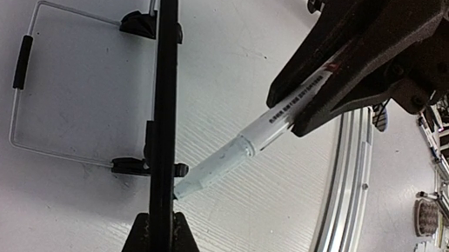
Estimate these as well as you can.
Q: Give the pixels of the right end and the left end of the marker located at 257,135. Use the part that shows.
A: 334,65 and 175,197
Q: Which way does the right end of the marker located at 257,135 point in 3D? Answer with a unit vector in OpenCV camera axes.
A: [0.77, -0.60, 0.20]
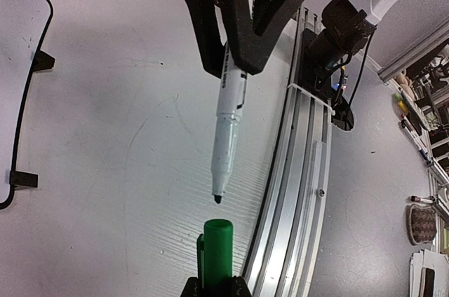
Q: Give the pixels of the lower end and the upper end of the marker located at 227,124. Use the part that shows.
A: 217,203 and 237,44
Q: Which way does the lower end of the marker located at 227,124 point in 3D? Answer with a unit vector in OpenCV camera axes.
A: [-0.13, 0.99, -0.10]
